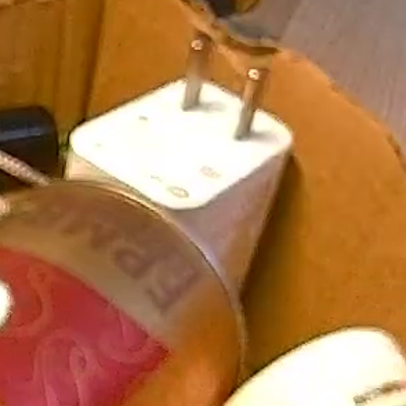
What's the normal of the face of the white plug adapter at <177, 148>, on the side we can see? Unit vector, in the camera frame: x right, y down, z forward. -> (0.27, -0.79, -0.55)
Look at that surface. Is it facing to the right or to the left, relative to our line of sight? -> to the right
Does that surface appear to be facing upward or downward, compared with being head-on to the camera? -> upward
